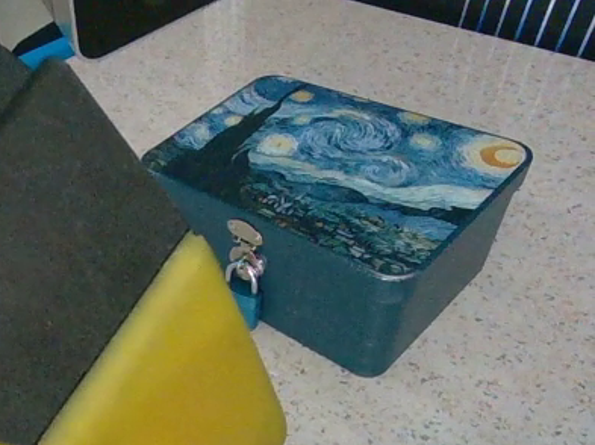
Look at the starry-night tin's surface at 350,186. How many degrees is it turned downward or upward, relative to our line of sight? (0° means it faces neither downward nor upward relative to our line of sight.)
55° up.
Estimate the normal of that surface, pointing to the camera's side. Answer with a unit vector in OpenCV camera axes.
x=0.04, y=-0.79, z=-0.62
